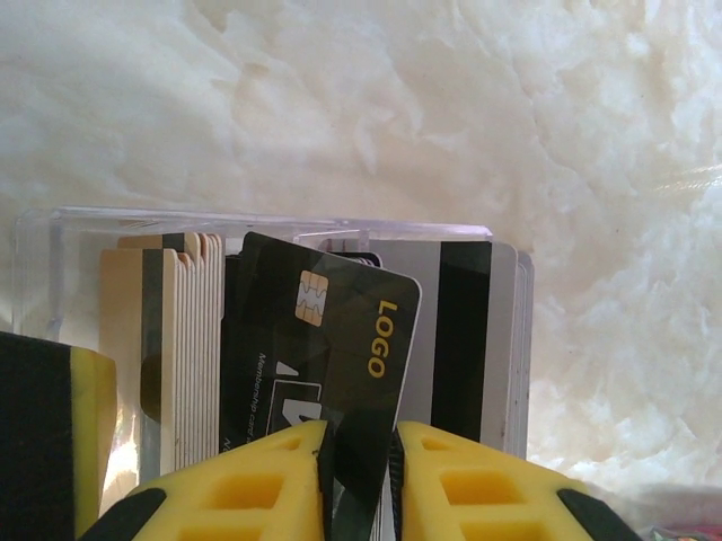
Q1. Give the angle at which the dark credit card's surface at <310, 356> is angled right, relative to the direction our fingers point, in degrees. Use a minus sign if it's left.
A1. -27

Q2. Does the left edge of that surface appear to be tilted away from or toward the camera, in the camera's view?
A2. Away from the camera

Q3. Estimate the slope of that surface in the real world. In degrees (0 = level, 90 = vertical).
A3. 48°

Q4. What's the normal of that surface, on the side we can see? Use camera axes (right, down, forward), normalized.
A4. [-0.42, 0.01, -0.91]

